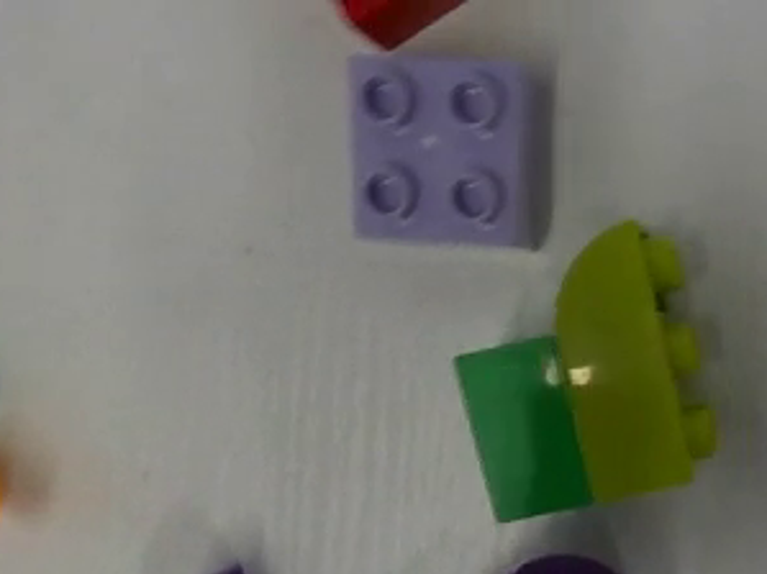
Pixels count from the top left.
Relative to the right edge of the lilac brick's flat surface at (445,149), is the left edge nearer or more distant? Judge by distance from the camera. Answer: More distant
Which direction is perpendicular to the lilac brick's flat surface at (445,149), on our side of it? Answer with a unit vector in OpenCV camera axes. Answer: [-0.33, 0.01, -0.94]
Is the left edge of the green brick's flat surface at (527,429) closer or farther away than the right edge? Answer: Farther away
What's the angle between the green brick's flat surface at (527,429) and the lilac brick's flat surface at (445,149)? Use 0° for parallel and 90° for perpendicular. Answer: 2°
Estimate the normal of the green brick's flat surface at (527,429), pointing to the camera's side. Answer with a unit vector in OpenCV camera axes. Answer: [-0.36, -0.01, -0.93]
